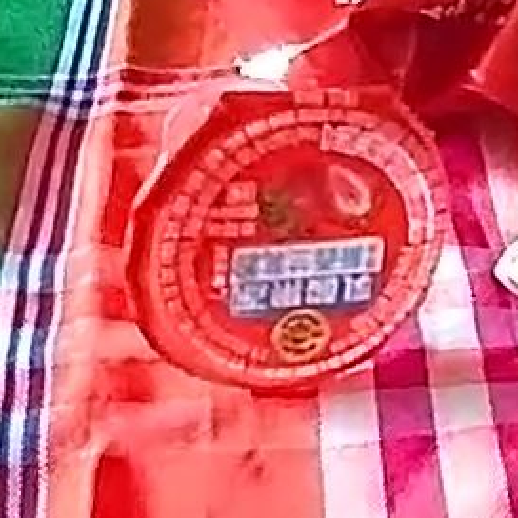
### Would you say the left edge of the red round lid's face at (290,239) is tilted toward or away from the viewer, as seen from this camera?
toward the viewer

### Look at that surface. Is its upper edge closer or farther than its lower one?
closer

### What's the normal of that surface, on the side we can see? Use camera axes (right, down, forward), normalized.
x=0.27, y=0.45, z=-0.85

